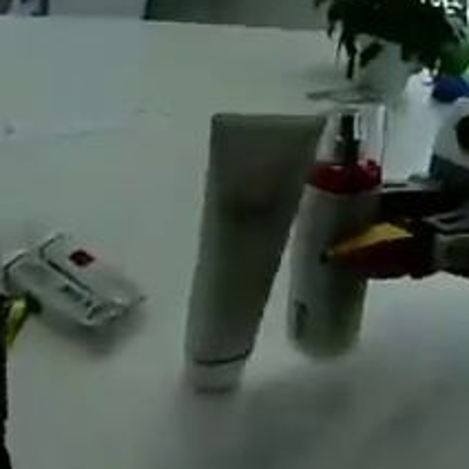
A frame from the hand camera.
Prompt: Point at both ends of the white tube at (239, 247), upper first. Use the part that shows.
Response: (272, 103) and (207, 390)

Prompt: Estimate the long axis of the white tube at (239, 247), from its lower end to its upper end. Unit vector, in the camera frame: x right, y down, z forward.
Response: x=0.18, y=-0.82, z=-0.55

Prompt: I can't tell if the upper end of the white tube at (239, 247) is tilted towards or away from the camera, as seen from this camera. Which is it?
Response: towards the camera

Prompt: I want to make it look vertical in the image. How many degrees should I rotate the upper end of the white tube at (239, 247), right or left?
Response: turn it left by 13 degrees

